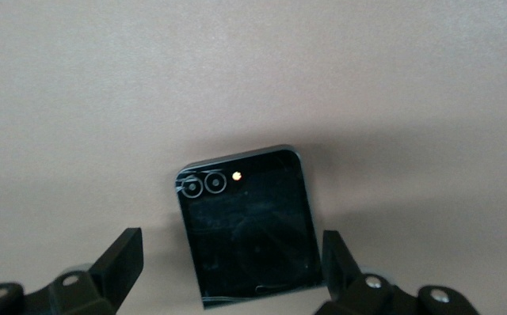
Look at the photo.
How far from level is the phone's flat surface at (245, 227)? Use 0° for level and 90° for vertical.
0°.
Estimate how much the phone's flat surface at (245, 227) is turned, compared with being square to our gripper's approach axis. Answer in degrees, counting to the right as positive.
-2
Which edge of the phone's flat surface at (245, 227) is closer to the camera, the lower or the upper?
Upper.
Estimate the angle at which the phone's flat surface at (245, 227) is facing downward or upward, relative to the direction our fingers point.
Up by 3°.
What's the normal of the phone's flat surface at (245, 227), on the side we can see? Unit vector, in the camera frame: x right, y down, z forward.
x=-0.03, y=0.16, z=-0.99
